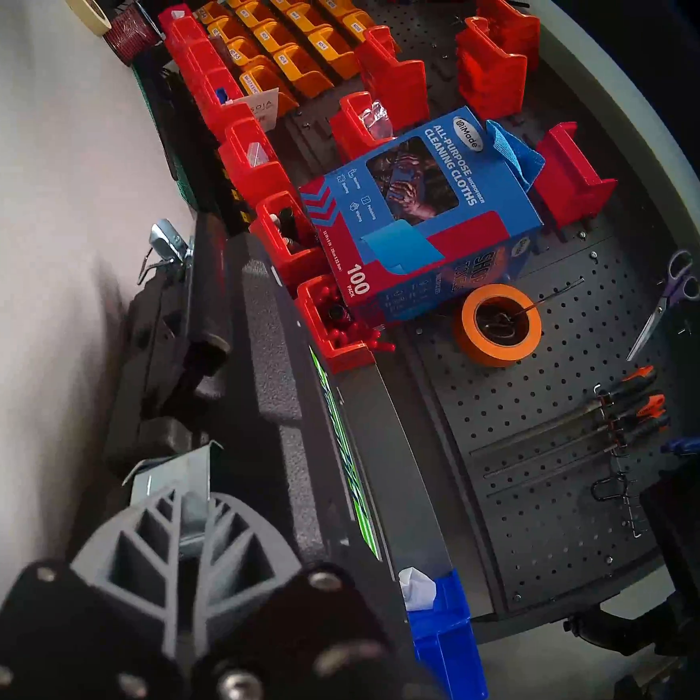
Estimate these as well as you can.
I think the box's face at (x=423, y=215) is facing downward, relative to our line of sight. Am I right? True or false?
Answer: False.
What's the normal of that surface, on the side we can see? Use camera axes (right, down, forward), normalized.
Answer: [-0.16, -0.17, -0.97]
